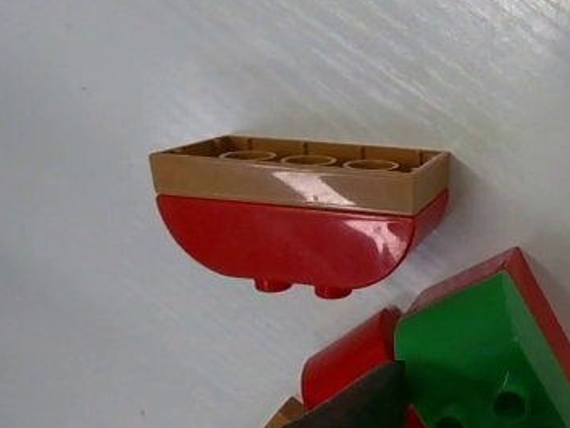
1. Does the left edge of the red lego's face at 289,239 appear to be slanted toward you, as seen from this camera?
no
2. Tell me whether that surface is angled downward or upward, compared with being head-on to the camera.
down
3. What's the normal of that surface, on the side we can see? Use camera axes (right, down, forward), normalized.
[-0.45, 0.29, -0.85]
